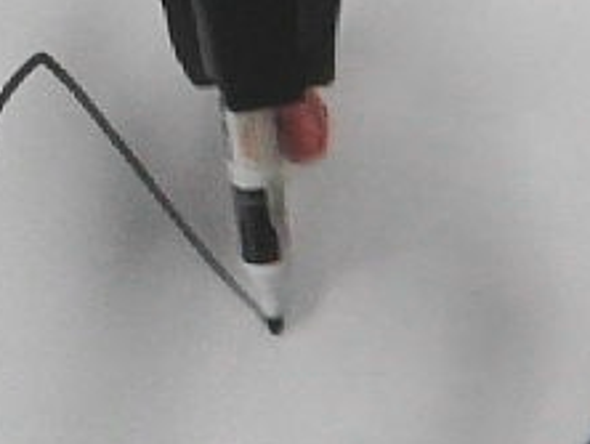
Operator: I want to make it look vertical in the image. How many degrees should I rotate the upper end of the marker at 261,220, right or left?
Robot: Turn it 6° right.
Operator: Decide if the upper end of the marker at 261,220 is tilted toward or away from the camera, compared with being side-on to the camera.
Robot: Toward.
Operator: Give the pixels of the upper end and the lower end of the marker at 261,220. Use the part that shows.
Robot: 249,107 and 273,334
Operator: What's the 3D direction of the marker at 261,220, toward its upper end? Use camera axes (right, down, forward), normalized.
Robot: [-0.08, -0.73, -0.68]
